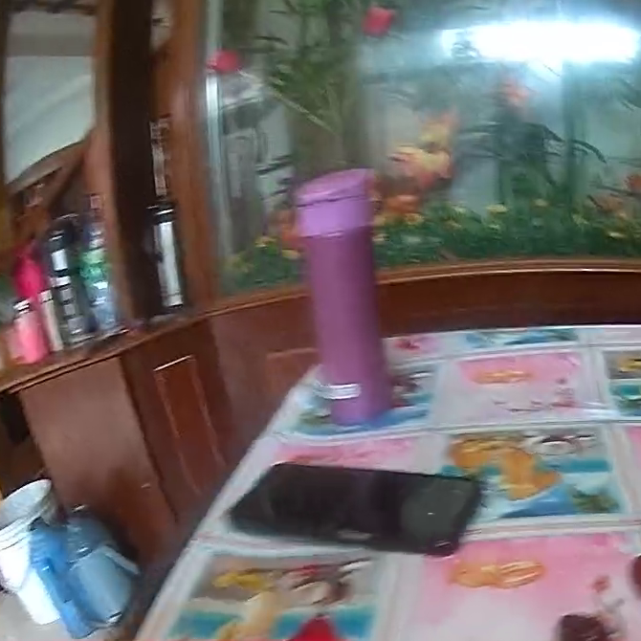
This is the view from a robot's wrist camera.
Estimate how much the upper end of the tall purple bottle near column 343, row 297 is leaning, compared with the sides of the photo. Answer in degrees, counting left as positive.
7
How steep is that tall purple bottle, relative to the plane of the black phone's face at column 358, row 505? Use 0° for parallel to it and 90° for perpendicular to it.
87 deg.
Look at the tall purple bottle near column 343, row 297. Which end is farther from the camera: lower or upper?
The lower end.
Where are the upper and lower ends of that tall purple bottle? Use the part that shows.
column 330, row 172 and column 362, row 423
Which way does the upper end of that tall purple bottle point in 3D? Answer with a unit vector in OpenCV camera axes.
[-0.19, -0.96, -0.23]
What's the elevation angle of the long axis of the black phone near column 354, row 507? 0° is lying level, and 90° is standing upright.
3 deg.
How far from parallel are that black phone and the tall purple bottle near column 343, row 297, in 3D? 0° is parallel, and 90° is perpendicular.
87 deg.
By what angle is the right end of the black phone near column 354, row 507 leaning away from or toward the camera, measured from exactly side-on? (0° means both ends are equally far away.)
26 deg toward the camera.
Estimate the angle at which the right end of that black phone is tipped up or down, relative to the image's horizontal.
5 deg down.
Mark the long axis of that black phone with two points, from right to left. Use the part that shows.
column 478, row 519 and column 231, row 497
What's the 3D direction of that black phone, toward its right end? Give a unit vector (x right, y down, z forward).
[0.87, 0.00, -0.49]
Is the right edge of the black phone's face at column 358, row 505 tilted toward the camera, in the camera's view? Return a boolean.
True
